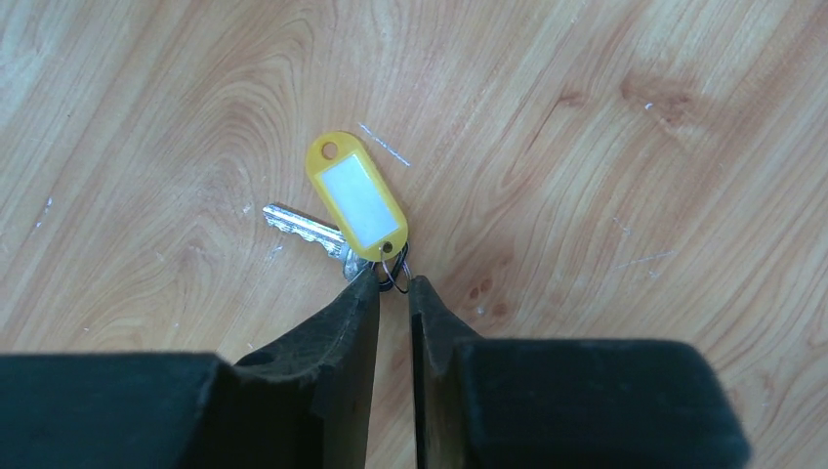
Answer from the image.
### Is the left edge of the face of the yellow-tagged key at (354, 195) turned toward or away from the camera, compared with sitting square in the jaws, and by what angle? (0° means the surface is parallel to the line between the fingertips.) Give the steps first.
Normal (right, down, forward): [-0.08, 0.07, -0.99]
Line between the fingertips: [1.00, -0.01, -0.01]
Result: 5° away.

